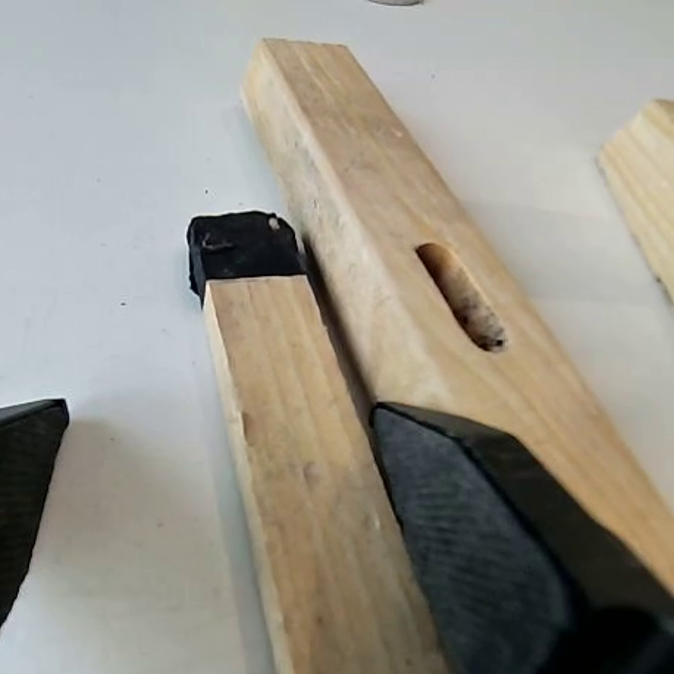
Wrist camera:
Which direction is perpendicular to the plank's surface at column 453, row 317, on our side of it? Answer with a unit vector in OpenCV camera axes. (0.34, -0.55, -0.76)
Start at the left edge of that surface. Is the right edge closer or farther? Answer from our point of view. farther
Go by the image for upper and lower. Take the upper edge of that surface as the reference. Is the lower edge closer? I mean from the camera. yep
